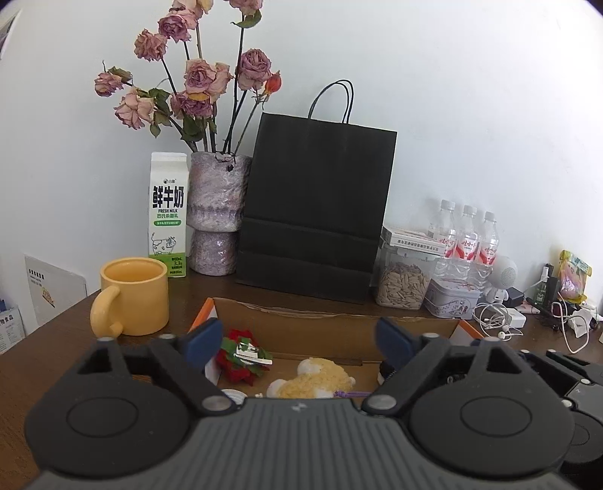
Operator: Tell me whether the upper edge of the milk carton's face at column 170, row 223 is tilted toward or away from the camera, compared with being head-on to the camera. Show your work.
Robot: Normal (right, down, forward): x=0.55, y=0.26, z=-0.79
Result: toward
